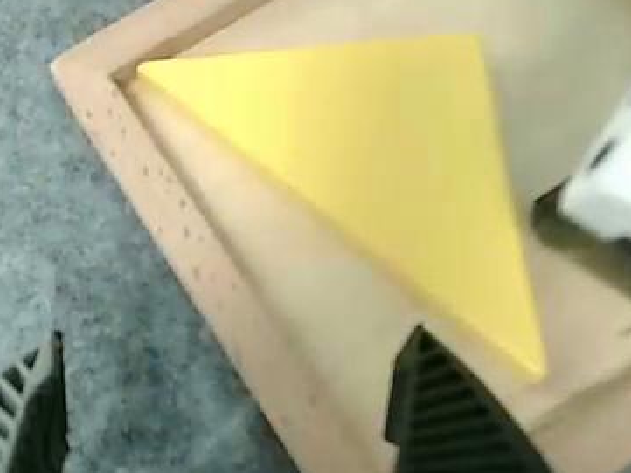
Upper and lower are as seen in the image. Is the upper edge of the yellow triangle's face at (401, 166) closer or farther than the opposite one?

farther

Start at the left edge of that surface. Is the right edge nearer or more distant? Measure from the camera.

more distant

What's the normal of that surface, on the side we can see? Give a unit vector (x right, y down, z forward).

x=0.11, y=-0.24, z=-0.97

